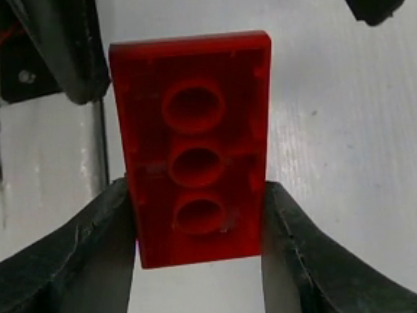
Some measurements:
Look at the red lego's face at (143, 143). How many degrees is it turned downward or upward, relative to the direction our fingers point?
Up by 14°

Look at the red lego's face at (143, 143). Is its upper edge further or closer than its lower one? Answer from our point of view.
Closer

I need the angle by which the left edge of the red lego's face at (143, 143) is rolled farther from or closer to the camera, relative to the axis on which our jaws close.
Closer by 9°

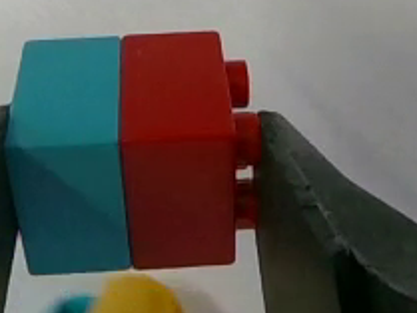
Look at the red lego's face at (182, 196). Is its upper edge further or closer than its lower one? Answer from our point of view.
Closer

